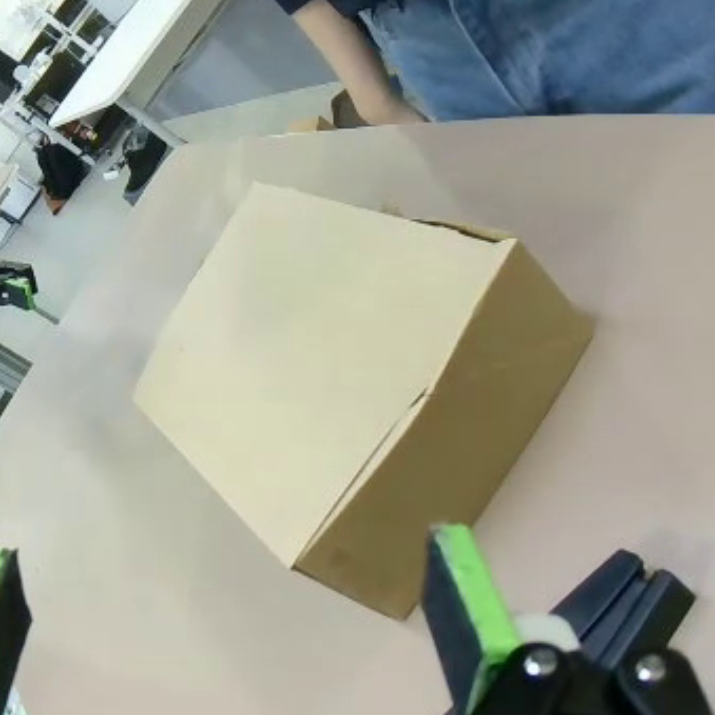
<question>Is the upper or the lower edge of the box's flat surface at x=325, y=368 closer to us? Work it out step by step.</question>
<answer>Normal (right, down, forward): (-0.61, -0.50, -0.62)
Result: Lower</answer>
